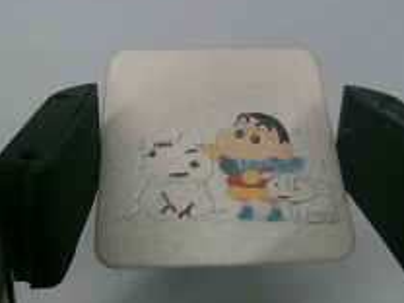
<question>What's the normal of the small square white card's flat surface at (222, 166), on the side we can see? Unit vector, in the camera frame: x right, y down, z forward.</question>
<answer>x=0.04, y=-0.36, z=-0.93</answer>
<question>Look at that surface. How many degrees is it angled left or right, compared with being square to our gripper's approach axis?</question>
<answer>1° right</answer>
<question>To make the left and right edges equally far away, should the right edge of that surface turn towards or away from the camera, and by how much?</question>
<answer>Turn it 5° towards the camera</answer>
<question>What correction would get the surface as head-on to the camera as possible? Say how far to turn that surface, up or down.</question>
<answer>Turn it 19° down</answer>
